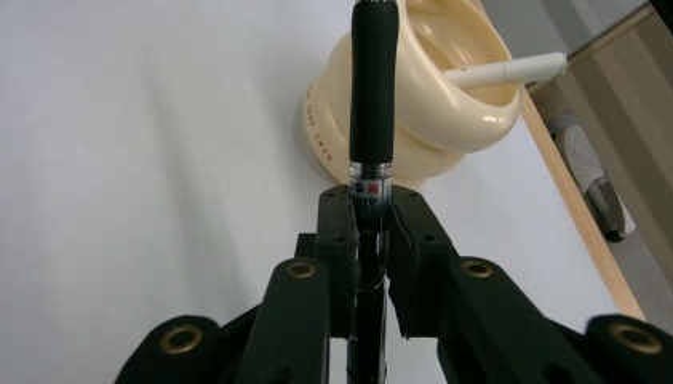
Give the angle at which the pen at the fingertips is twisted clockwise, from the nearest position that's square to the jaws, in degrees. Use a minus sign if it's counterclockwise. 0
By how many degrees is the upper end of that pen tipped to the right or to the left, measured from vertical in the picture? To the right by 1 degree
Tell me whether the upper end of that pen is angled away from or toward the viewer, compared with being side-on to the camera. Toward the viewer
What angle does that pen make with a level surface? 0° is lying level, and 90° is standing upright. 30 degrees
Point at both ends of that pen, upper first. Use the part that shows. (374, 0) and (368, 382)
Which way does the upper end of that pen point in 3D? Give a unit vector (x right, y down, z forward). x=0.00, y=-0.99, z=-0.17
